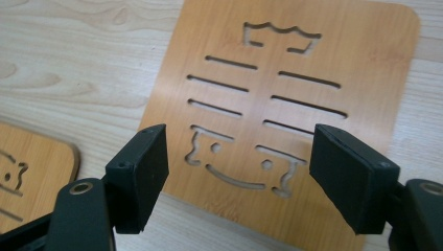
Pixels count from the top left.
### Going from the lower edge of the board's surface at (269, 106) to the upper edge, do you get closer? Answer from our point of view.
No.

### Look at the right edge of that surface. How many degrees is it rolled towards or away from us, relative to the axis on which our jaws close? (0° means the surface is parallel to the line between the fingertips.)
15 degrees towards.

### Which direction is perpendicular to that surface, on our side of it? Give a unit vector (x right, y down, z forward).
(-0.25, -0.16, -0.96)

